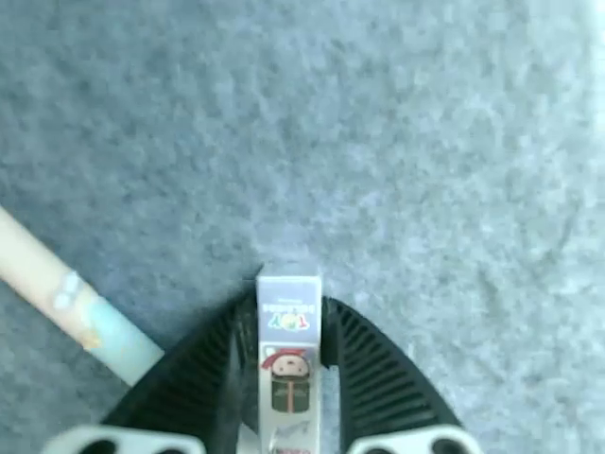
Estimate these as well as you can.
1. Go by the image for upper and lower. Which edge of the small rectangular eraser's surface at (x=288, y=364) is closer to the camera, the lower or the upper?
Upper.
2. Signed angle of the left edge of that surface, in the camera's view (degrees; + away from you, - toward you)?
5
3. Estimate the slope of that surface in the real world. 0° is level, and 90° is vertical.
4 degrees.
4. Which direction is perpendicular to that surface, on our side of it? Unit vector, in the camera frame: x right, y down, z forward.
[-0.05, 0.27, -0.96]
